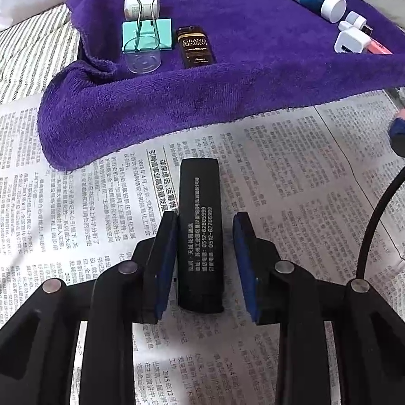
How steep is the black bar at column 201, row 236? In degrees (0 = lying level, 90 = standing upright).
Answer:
1 degree
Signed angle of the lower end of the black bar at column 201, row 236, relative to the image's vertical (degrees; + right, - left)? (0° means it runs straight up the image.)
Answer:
0
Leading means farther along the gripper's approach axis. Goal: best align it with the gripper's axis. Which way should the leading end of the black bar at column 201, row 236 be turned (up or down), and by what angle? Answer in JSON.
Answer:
{"turn": "down", "degrees": 43}
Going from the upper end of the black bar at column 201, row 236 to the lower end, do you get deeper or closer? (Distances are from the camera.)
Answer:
closer
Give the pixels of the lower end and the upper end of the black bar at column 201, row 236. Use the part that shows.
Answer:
column 200, row 313 and column 201, row 158
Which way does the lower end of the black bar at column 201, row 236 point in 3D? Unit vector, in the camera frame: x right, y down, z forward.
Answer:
(-0.01, 0.94, -0.35)
